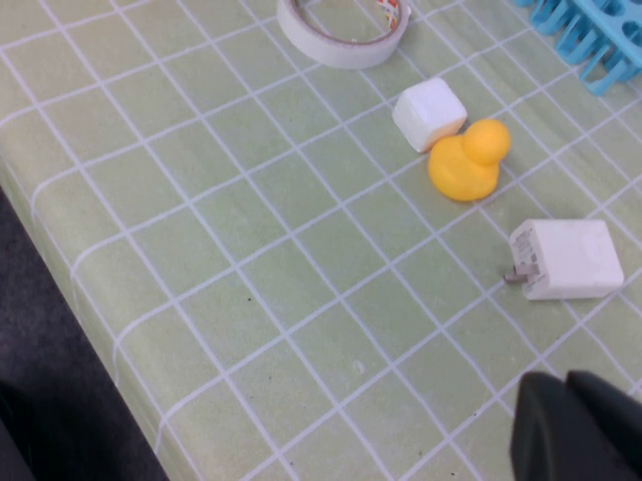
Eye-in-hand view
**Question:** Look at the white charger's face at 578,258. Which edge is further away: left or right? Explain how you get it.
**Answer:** Normal (right, down, forward): (0.25, -0.43, -0.87)
Result: right

